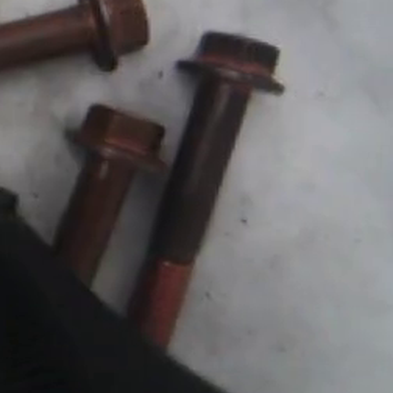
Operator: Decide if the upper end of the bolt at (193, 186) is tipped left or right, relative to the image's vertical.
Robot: right
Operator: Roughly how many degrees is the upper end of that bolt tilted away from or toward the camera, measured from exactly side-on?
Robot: 6 degrees toward
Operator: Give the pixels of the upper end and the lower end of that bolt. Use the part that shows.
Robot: (241, 36) and (145, 340)
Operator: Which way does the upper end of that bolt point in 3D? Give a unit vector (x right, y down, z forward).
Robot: (0.31, -0.95, -0.11)
